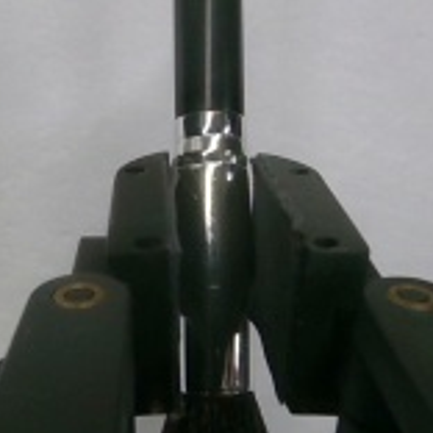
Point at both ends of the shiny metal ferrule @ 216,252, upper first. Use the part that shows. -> 213,111 and 219,392
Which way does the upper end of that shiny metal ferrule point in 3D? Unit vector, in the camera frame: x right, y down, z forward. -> (-0.02, -1.00, -0.01)
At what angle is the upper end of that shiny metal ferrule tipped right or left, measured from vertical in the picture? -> 1 deg left
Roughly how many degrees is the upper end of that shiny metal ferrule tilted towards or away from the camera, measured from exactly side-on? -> 4 deg towards the camera
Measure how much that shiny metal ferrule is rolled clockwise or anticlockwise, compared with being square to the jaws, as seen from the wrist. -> 2 deg anticlockwise
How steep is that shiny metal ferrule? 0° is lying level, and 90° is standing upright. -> 18 deg
